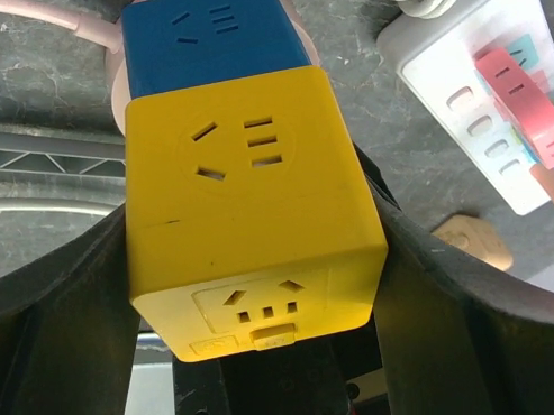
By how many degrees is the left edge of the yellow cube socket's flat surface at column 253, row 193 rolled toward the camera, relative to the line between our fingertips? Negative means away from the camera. -3
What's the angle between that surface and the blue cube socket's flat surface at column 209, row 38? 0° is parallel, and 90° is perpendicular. 5°
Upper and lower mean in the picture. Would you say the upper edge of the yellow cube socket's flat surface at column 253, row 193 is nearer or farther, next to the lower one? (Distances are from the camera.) Farther
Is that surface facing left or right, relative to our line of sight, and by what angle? 5° left
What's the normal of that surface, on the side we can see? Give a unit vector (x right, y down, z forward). [-0.04, -0.42, -0.91]
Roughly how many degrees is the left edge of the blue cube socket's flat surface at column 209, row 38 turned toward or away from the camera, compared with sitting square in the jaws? 3° away
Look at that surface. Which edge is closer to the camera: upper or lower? Lower
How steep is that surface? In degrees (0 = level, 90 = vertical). 88°
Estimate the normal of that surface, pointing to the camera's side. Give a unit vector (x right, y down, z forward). [-0.04, -0.49, -0.87]
